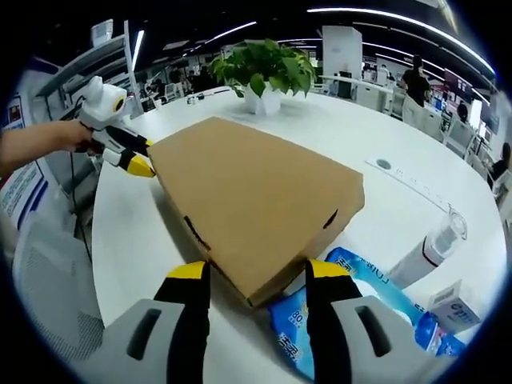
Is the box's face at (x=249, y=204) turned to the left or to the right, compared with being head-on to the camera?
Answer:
Left
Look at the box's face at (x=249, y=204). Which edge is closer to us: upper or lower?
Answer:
Lower
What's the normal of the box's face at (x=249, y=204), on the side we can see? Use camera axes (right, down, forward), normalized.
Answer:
[-0.11, -0.72, -0.69]
